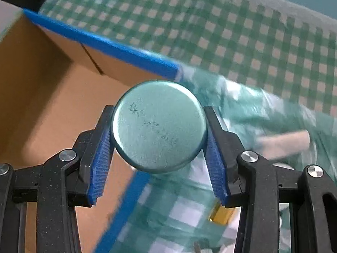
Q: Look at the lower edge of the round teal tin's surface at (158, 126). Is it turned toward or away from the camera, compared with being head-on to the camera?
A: Toward.
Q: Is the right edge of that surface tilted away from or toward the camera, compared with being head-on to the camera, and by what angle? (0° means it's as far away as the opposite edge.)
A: 0°.
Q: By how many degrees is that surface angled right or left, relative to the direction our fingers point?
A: 0°.
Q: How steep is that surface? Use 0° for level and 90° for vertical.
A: 7°.
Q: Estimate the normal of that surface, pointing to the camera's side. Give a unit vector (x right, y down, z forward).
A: (0.04, -0.17, -0.98)
